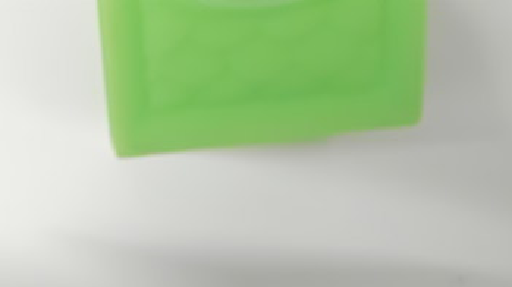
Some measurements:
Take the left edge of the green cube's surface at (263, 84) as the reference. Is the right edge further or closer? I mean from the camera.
Further
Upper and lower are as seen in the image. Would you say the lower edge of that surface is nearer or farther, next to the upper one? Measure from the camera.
Farther
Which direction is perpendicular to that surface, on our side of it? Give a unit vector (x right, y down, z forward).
(0.18, 0.27, -0.95)
